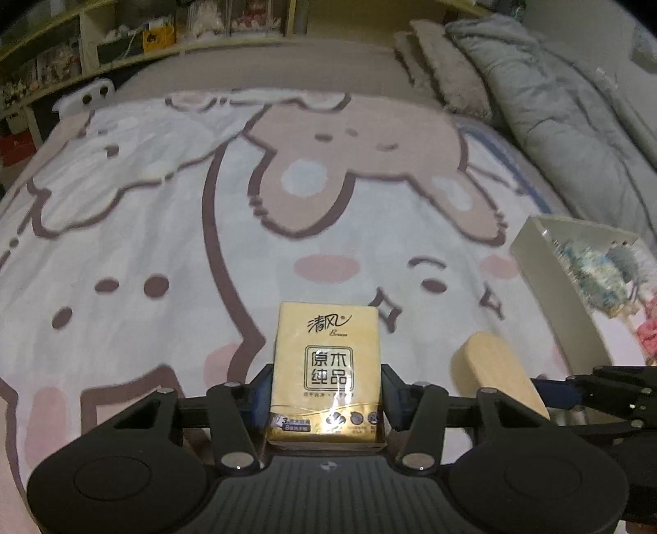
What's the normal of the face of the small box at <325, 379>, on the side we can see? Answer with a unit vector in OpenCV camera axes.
[0.04, -0.62, -0.78]
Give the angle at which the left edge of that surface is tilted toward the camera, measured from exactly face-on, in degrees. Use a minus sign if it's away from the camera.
2
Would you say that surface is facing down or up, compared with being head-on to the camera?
Up.
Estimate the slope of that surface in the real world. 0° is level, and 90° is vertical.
7°.
